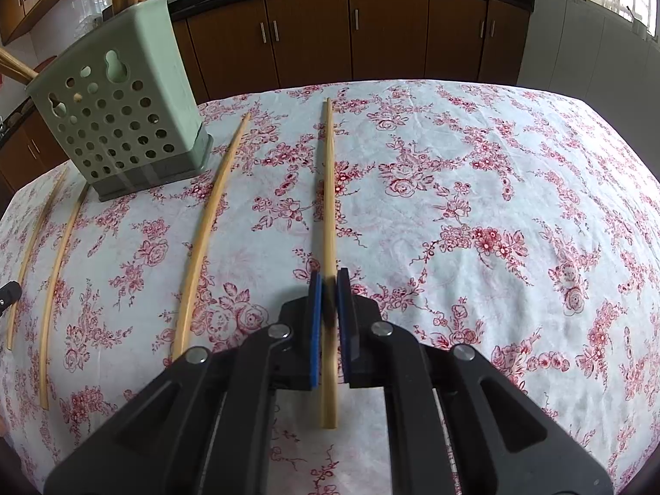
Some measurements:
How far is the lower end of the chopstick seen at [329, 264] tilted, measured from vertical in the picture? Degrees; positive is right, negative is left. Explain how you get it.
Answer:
Ends: lower [329, 428]; upper [330, 98]
Result: 0
